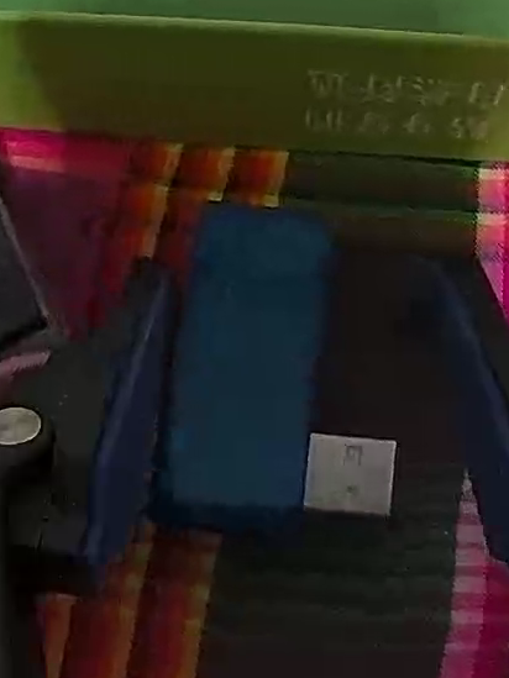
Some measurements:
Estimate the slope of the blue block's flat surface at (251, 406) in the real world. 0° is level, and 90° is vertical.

4°

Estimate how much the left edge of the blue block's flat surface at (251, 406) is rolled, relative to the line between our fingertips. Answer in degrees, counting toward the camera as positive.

4

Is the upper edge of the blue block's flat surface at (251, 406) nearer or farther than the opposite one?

farther

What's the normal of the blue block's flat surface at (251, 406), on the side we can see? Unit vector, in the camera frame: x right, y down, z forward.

(0.01, -0.30, -0.95)

